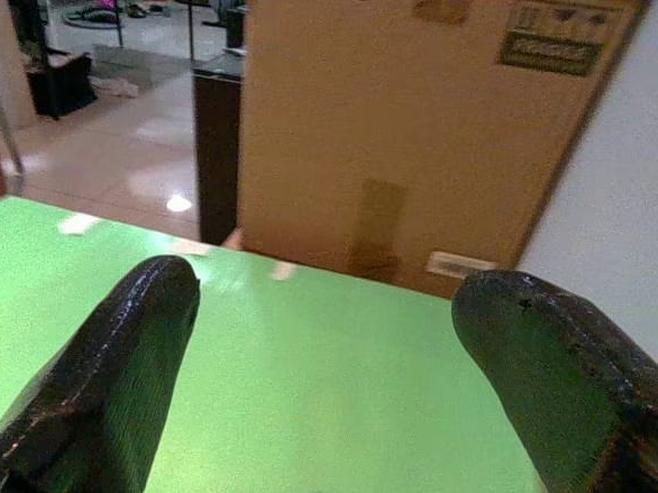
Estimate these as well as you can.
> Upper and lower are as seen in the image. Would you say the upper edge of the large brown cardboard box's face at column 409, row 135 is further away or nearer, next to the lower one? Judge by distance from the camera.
nearer
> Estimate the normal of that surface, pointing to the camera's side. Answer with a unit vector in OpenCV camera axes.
x=-0.19, y=0.51, z=-0.84
